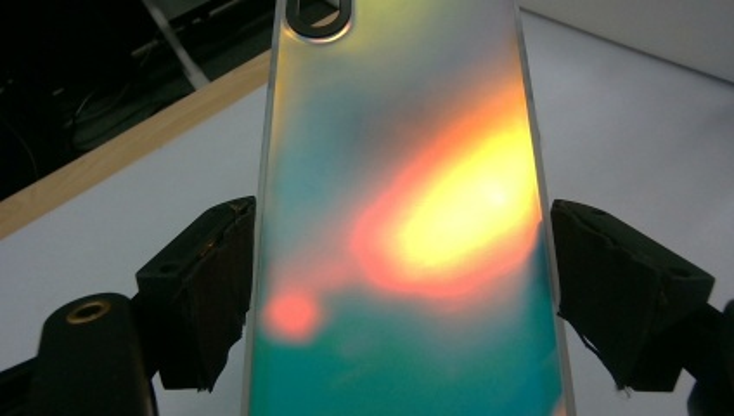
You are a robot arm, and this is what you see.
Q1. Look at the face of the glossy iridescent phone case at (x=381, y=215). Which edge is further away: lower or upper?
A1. the upper edge

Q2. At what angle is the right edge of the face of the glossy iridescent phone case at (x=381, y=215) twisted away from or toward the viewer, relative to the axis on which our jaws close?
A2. away from the viewer by 1 degree

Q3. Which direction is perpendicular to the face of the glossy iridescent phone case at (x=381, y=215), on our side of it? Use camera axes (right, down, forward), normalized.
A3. (0.03, -0.27, -0.96)

